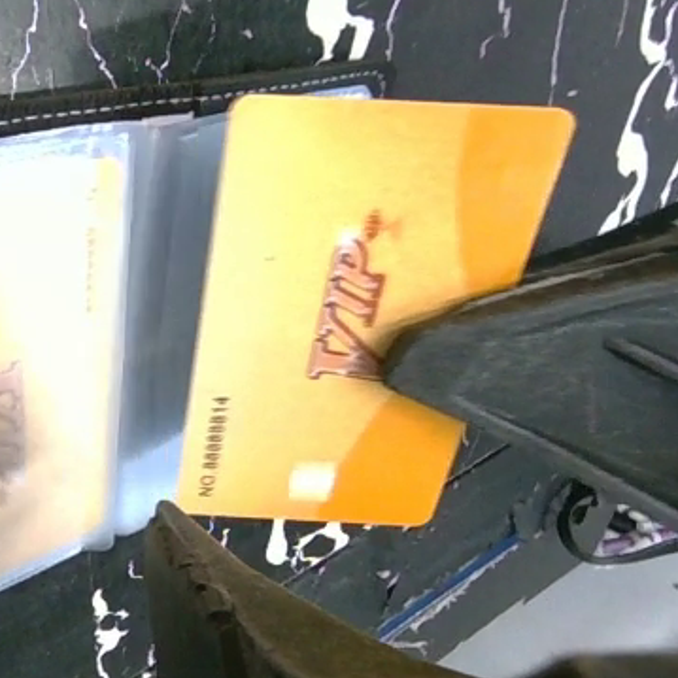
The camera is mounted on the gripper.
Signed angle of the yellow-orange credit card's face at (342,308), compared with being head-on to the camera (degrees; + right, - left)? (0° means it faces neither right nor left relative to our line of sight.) 17
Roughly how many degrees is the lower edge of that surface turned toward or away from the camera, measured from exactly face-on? 26° away
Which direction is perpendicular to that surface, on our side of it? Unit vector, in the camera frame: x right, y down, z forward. x=0.26, y=0.45, z=-0.85
